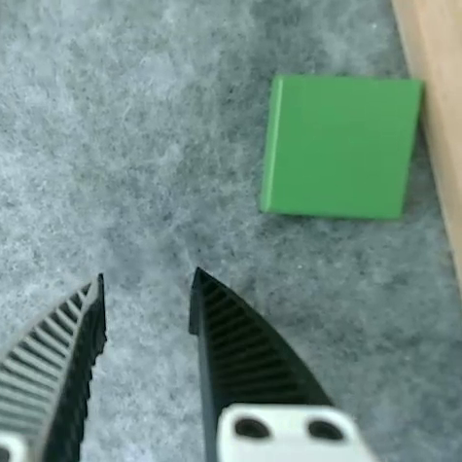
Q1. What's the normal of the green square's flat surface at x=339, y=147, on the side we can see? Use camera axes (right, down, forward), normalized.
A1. [0.05, 0.15, -0.99]

